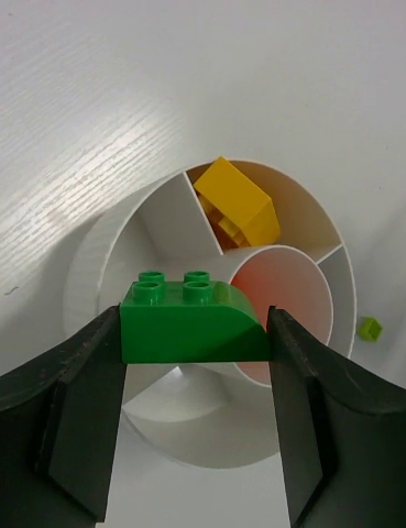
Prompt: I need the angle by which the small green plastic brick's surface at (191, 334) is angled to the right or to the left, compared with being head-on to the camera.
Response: 5° left

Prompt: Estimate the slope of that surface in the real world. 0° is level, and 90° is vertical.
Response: 35°

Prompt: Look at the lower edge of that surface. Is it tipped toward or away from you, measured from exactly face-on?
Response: away

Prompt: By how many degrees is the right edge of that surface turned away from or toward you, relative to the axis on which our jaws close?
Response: 2° toward

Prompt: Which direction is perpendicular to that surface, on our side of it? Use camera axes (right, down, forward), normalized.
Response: (-0.07, 0.18, -0.98)

